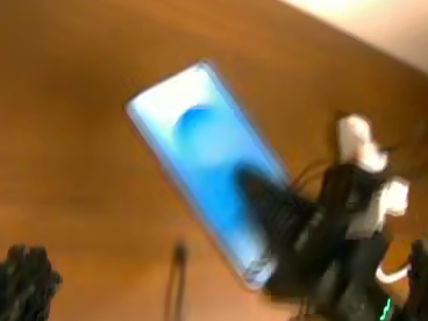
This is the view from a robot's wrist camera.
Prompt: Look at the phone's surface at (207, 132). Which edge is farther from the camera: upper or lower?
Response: upper

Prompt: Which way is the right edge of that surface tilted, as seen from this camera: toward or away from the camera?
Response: away

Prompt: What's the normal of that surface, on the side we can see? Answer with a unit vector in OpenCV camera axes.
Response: (0.31, -0.30, -0.90)

